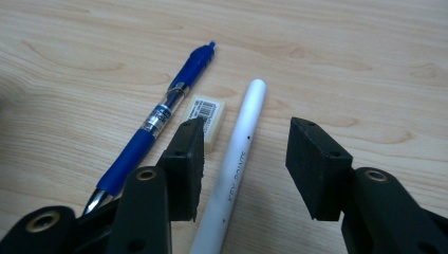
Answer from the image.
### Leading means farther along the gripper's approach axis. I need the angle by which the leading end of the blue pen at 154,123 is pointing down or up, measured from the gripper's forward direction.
38° up

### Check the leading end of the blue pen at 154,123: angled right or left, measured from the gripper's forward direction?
Right

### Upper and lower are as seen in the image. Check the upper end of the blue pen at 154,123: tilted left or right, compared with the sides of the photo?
Right

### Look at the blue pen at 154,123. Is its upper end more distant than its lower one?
Yes

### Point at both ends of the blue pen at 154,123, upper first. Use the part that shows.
212,41 and 89,216

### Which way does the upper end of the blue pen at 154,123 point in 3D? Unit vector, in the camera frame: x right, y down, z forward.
(0.38, -0.77, 0.52)

